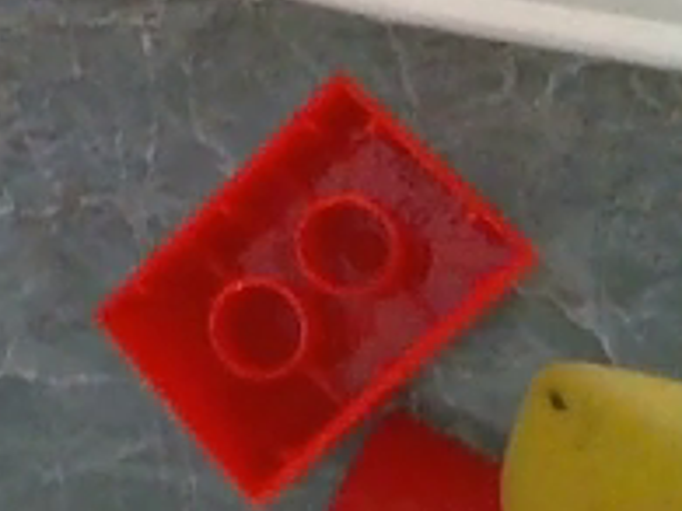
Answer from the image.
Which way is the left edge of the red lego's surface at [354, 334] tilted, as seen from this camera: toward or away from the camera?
away
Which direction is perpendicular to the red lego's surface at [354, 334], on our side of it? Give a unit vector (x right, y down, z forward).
(-0.19, -0.06, -0.98)
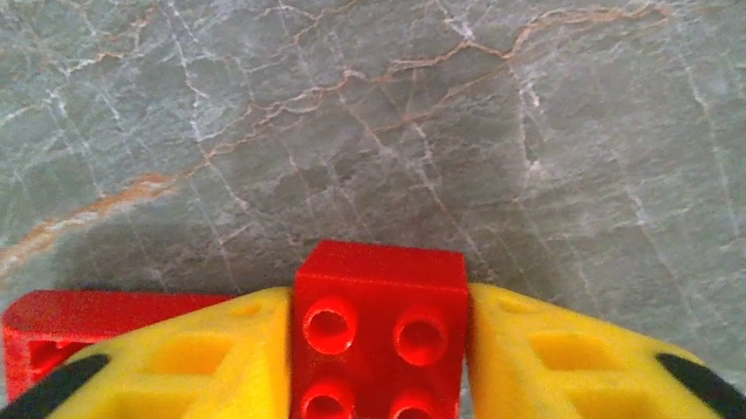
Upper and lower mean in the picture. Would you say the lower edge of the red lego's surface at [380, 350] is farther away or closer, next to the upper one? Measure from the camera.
farther away
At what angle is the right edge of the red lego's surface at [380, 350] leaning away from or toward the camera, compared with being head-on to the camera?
toward by 6°
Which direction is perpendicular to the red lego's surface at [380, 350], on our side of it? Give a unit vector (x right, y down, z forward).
(-0.10, 0.18, -0.98)
